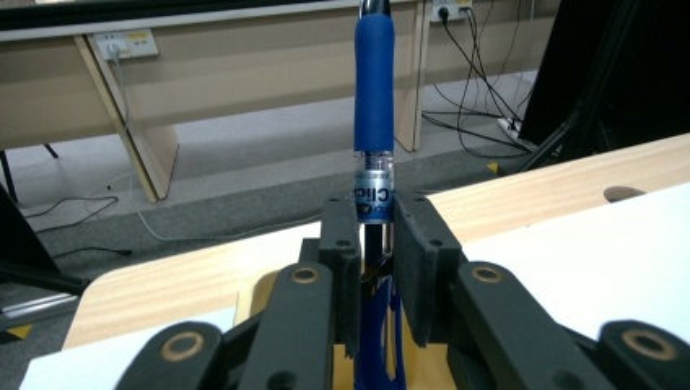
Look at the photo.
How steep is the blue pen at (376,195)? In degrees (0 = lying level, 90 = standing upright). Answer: 56 deg
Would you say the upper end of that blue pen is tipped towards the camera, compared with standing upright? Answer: nope
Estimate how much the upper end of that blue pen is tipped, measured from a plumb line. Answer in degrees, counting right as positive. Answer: 4
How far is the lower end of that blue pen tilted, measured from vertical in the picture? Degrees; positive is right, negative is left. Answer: 1
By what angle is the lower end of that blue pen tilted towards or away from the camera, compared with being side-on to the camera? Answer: away by 4 deg
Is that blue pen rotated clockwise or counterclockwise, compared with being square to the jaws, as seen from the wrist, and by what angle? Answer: counterclockwise by 1 deg
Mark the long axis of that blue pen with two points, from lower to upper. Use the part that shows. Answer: (378,389) and (372,0)
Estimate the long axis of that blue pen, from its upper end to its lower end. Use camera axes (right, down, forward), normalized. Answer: (0.02, 1.00, 0.05)
